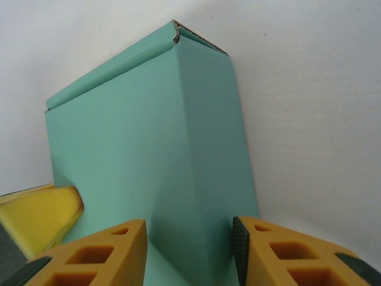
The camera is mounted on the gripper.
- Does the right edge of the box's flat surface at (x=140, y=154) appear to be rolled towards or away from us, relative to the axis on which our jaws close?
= towards
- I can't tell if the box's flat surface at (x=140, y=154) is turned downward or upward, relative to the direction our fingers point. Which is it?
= up
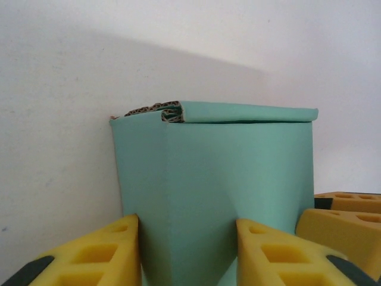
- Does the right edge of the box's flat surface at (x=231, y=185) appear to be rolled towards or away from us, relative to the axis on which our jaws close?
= away
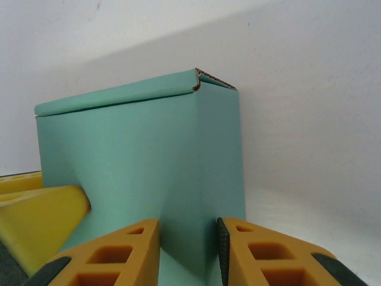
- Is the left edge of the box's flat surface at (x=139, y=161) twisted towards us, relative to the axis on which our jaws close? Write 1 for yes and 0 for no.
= 0
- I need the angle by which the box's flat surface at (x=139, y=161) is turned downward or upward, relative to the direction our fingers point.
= up by 21 degrees
